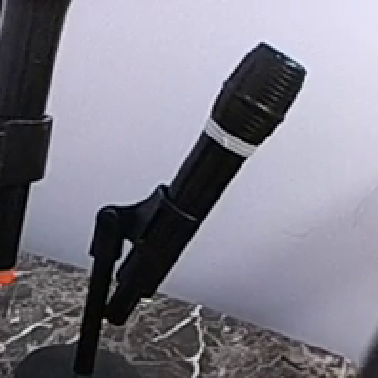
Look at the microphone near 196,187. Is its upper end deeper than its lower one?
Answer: No
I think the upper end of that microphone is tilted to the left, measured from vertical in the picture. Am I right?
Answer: No
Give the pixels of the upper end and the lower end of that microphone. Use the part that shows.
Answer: 283,54 and 112,322
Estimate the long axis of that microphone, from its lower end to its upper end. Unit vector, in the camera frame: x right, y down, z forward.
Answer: [0.50, -0.81, -0.32]
